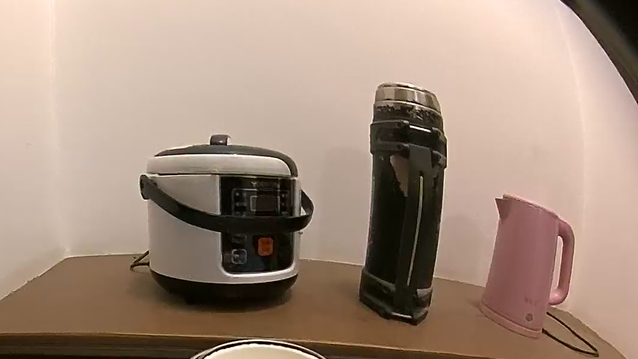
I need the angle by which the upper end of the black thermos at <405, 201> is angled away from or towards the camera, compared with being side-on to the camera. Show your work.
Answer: Ends: upper <398, 83>; lower <395, 319>
Axis, lower to upper (right, down, forward): x=0.02, y=-1.00, z=0.05
Result: away by 1 deg
